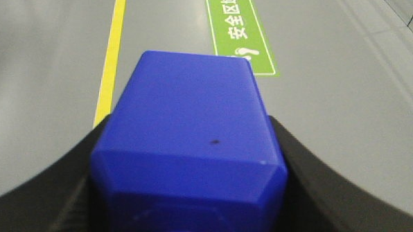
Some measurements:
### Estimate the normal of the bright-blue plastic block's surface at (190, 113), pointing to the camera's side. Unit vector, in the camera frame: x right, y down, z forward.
(0.06, -0.83, -0.55)

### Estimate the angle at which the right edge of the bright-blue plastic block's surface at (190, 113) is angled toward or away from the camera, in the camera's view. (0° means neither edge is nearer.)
Away by 4°.

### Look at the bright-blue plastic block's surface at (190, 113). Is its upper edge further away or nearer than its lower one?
Further away.

